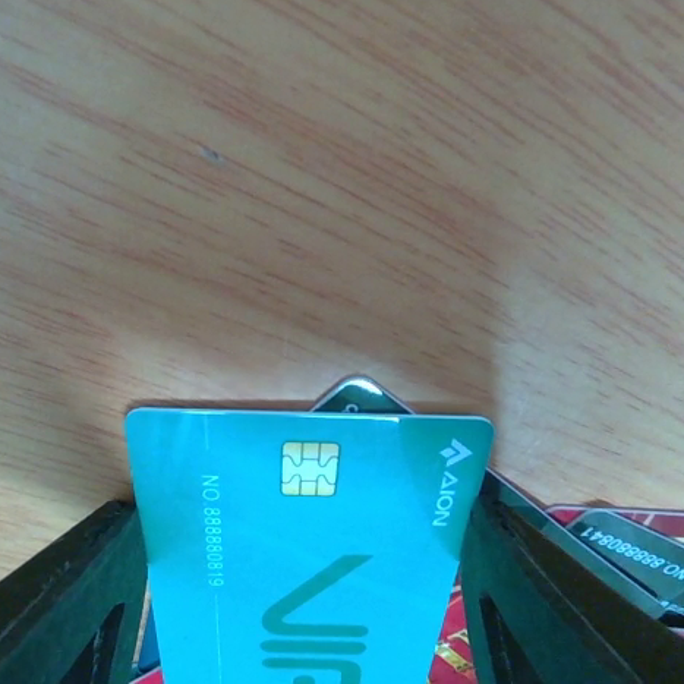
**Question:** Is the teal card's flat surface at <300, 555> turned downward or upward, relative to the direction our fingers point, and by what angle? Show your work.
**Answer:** Normal (right, down, forward): (0.08, 0.52, -0.85)
Fingers: (-0.05, -0.46, 0.89)
Result: 4° downward

